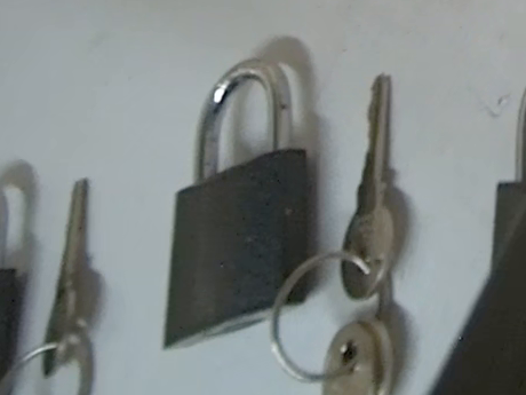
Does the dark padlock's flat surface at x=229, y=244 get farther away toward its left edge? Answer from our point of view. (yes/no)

yes

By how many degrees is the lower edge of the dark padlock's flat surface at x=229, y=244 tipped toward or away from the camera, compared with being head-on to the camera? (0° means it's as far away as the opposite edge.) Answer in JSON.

{"direction": "toward", "degrees": 5}

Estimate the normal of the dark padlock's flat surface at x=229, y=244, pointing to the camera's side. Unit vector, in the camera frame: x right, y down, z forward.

[-0.73, -0.09, -0.68]

